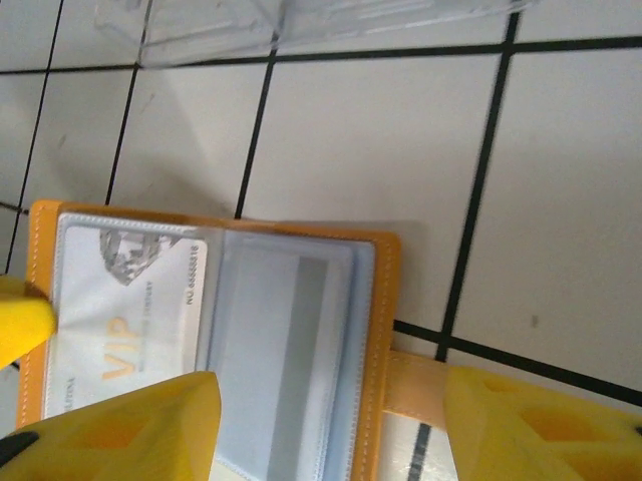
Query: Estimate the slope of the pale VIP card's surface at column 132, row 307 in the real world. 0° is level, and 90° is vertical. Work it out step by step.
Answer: Normal (right, down, forward): x=-0.06, y=0.04, z=-1.00
Up: x=-0.48, y=-0.10, z=-0.87
Result: 26 degrees
